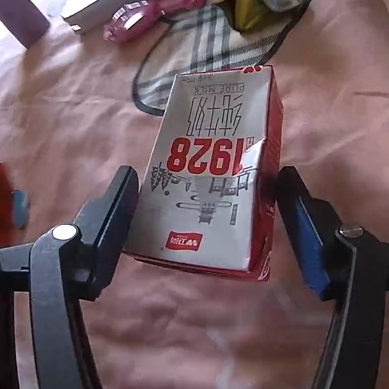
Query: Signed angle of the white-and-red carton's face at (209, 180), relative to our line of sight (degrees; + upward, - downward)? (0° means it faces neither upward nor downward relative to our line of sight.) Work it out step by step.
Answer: Normal (right, down, forward): x=-0.39, y=-0.34, z=-0.86
Result: 23
